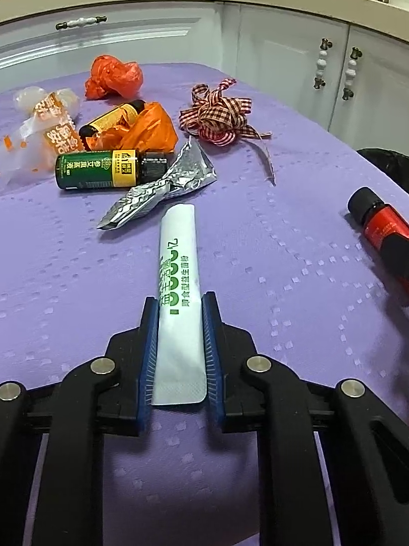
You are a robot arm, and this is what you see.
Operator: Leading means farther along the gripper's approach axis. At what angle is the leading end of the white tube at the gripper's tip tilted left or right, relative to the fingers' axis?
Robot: left by 1 deg
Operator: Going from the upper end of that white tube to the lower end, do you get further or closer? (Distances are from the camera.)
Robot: closer
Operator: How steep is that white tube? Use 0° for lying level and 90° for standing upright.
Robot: 5 deg
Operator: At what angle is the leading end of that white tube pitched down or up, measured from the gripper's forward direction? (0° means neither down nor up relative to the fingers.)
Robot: up by 33 deg
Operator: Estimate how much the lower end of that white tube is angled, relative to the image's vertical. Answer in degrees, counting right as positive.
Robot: 2
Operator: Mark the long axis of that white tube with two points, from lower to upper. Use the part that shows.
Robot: (182, 405) and (176, 204)
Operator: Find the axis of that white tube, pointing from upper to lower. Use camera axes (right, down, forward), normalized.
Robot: (0.07, 0.84, -0.55)
